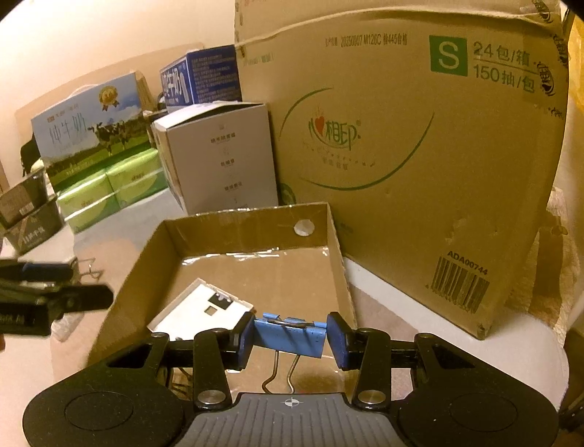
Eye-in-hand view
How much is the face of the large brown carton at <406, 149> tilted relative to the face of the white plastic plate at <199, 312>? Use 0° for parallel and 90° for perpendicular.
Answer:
90 degrees
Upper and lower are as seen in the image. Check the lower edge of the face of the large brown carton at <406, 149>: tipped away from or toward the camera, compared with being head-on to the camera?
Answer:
away from the camera
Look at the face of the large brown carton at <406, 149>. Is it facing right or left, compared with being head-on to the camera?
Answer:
left
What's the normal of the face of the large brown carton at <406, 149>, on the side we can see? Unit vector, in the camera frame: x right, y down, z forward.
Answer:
x=-0.78, y=0.40, z=-0.49
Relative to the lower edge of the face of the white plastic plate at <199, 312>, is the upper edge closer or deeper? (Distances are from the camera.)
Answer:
deeper
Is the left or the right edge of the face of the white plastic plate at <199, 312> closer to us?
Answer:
the right edge
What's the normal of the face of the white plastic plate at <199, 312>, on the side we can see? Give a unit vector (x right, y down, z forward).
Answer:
x=-0.08, y=-0.83, z=-0.55
